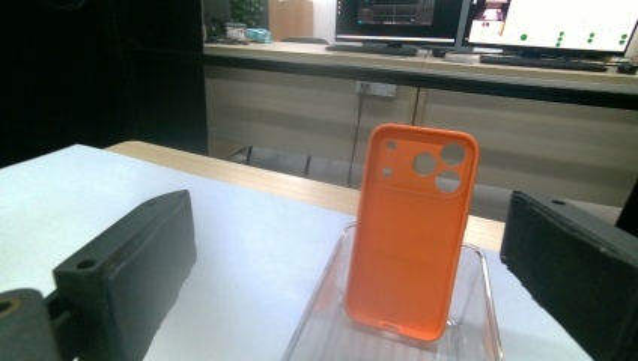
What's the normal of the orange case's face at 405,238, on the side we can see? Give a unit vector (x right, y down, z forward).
[-0.27, 0.06, -0.96]
